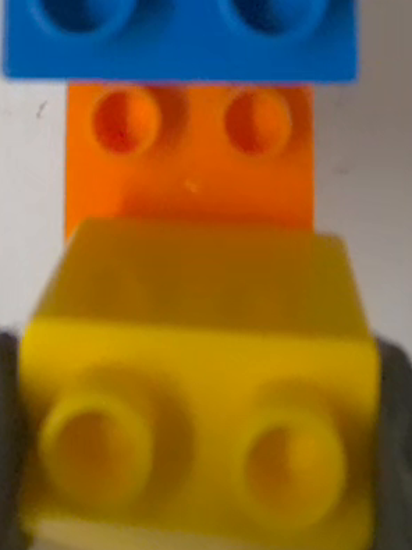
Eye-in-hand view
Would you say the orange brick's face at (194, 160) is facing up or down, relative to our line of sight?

down

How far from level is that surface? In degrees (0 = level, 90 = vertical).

5 degrees

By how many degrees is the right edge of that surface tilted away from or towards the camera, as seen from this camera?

2 degrees towards

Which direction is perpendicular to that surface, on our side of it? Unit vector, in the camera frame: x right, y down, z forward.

(-0.03, 0.35, -0.94)

